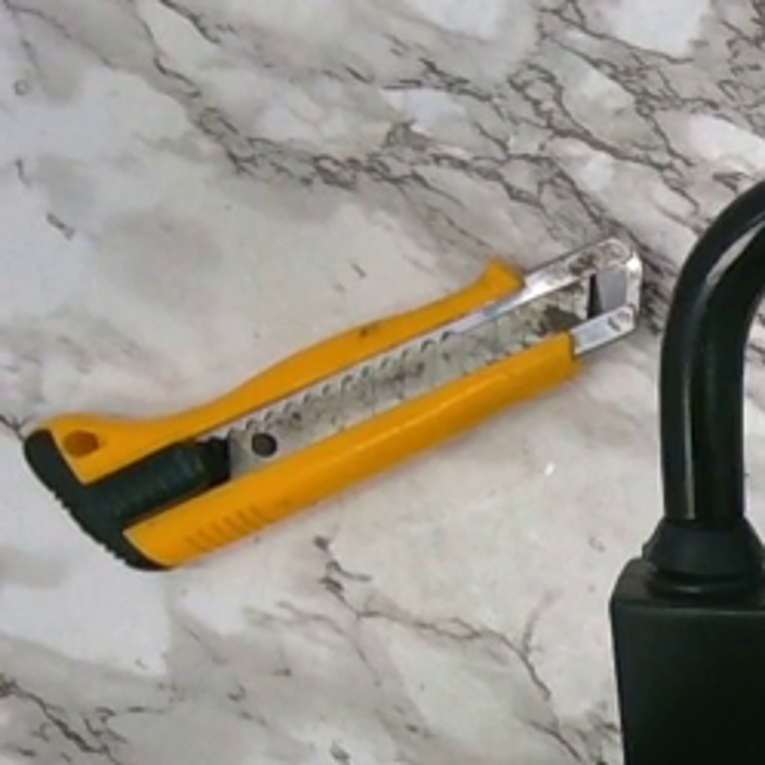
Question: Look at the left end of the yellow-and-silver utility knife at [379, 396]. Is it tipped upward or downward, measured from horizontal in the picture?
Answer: downward

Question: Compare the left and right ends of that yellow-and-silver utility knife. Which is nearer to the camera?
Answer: the right end

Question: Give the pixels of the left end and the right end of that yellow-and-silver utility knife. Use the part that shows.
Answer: [79, 537] and [644, 272]

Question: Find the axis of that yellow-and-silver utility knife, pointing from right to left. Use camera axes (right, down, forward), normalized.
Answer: [-0.82, 0.43, 0.38]

